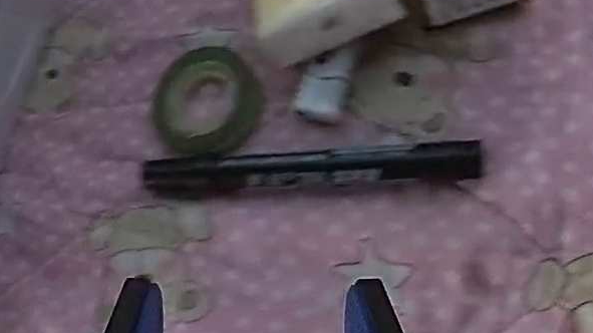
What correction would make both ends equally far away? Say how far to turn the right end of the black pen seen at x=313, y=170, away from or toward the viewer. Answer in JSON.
{"turn": "away", "degrees": 20}
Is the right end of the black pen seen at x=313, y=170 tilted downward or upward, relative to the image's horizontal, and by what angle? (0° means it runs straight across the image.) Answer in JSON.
{"direction": "up", "degrees": 4}
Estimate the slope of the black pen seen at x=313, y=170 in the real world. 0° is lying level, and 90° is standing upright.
1 degree
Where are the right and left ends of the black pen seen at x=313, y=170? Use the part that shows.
x=482, y=158 and x=142, y=180
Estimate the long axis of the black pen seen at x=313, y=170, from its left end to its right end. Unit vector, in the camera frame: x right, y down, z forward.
[0.94, -0.06, -0.34]
